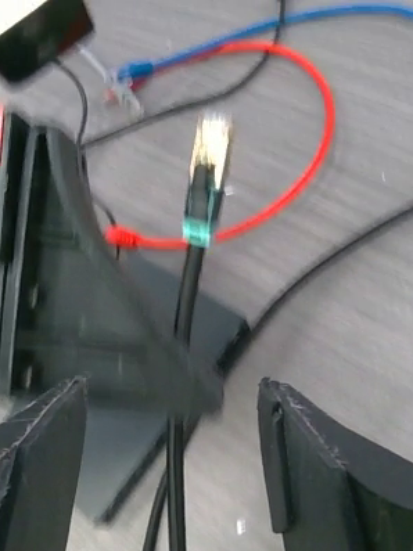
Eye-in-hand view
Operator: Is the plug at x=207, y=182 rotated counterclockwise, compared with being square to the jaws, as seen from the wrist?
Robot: no
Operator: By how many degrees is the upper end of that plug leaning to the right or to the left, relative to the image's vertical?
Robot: to the right by 9°
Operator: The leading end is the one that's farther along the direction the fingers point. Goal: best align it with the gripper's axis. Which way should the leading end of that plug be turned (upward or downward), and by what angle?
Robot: turn it downward by 55°
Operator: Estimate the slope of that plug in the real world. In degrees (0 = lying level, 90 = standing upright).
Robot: 32°
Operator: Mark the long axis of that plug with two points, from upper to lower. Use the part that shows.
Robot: x=218, y=114 and x=197, y=246
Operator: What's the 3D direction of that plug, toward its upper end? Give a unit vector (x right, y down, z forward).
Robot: (0.16, -0.98, -0.15)
